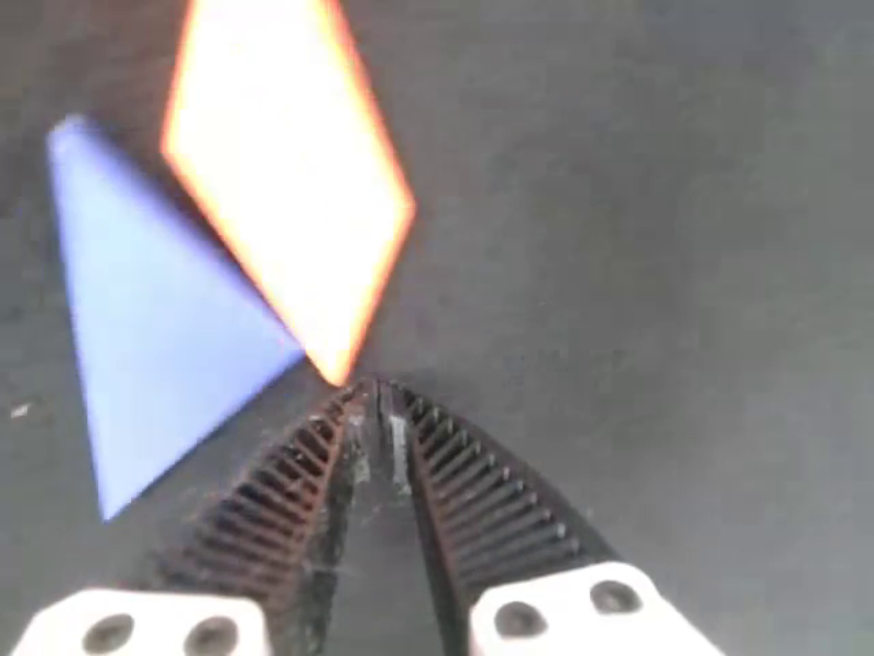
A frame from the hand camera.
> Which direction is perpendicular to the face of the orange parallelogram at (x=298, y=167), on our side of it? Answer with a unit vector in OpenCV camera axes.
x=0.34, y=0.40, z=-0.85
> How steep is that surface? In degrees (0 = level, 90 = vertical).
1°
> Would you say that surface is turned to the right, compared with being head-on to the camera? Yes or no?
Yes
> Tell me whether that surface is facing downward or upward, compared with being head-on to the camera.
Down
